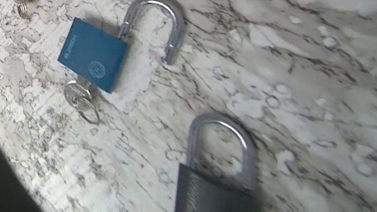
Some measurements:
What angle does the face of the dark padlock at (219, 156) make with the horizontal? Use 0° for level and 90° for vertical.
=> 1 deg
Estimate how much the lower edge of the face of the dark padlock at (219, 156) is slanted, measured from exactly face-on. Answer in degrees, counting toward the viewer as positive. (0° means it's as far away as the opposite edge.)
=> 0
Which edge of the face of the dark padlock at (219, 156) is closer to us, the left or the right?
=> Right
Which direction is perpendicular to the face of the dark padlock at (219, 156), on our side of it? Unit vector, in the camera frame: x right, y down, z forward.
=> x=-0.21, y=-0.06, z=-0.98
